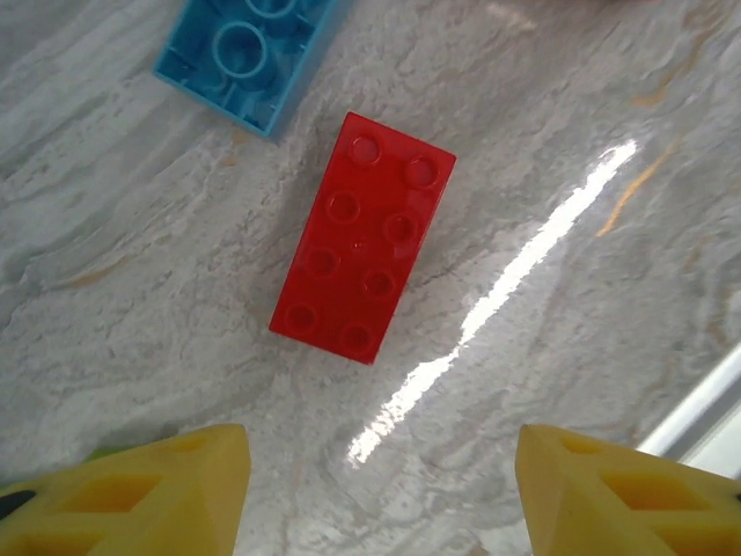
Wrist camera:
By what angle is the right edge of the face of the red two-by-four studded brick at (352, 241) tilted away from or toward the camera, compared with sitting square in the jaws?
Away by 6°
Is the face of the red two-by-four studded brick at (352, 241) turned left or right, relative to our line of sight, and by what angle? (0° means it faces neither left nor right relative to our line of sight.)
Right by 2°
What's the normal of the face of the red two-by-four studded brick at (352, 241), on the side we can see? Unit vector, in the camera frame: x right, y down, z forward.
(0.08, 0.17, -0.98)
